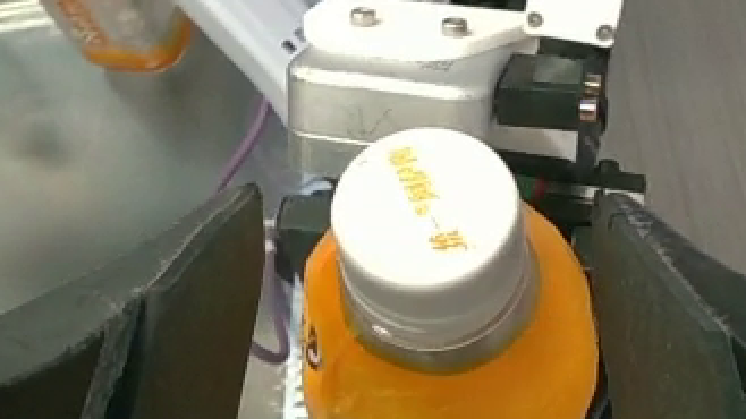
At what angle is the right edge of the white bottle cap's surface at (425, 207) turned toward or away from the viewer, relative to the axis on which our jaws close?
4 degrees toward the viewer
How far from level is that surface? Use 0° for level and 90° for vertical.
6 degrees
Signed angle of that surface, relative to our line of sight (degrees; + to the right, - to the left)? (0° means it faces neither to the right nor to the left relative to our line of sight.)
-5
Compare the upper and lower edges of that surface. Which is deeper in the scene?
the upper edge
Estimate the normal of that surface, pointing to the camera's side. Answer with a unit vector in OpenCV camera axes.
(-0.13, -0.49, -0.86)
